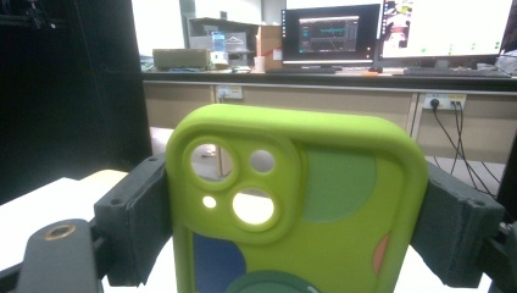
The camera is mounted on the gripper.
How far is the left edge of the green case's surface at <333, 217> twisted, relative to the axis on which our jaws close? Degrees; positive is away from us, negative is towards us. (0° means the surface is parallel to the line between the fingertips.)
6
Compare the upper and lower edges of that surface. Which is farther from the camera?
Lower
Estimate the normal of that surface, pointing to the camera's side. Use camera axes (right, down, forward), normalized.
x=-0.10, y=0.29, z=-0.95
